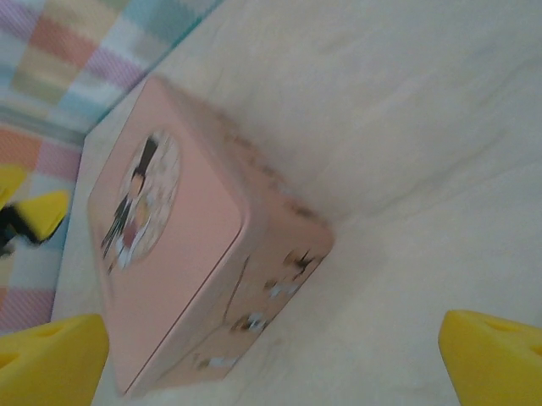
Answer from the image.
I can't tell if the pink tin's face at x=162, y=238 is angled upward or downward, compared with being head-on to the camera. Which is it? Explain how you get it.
Normal (right, down, forward): [-0.69, -0.23, -0.69]
Result: up
